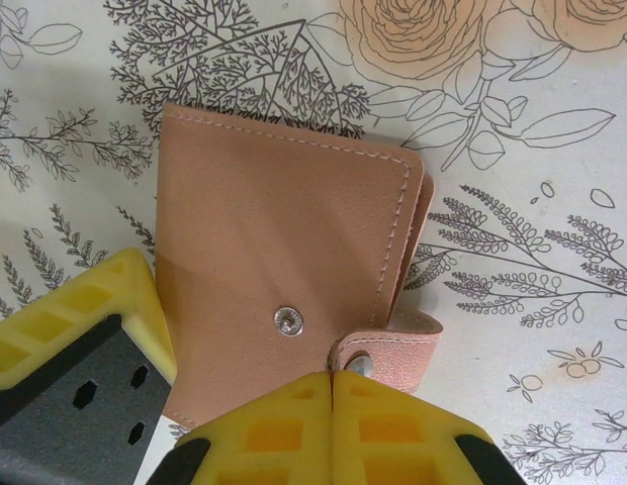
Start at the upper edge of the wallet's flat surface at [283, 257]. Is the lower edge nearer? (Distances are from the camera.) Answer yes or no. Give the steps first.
Normal (right, down, forward): [-0.29, 0.25, -0.92]
Result: no
